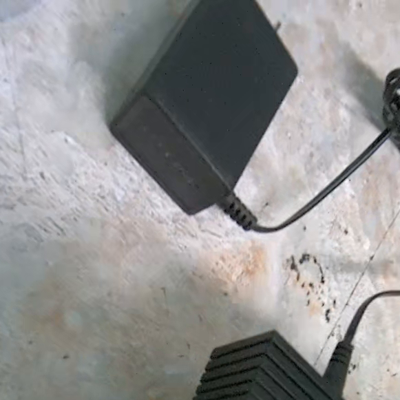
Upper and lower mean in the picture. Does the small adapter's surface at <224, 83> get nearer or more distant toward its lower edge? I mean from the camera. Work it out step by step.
Normal (right, down, forward): x=0.52, y=-0.26, z=-0.81
Result: Nearer

